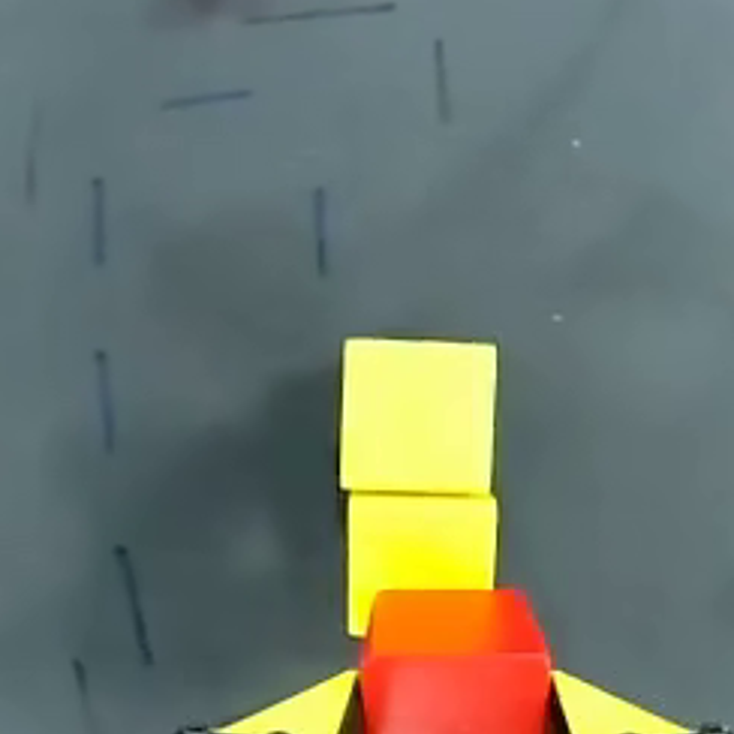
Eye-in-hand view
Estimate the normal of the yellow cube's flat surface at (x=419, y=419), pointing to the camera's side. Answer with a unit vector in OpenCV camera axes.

(-0.02, -0.08, -1.00)

